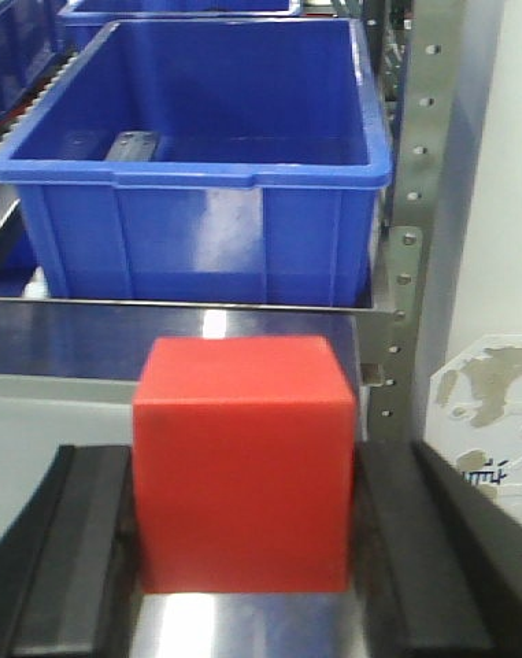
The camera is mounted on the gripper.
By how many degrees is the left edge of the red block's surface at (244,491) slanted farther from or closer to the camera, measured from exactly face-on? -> closer by 5 deg
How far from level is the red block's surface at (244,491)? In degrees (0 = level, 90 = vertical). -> 82 deg
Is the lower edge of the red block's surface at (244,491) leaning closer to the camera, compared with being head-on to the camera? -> no
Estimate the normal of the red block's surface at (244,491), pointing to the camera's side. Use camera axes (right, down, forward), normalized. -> [0.10, 0.40, -0.91]
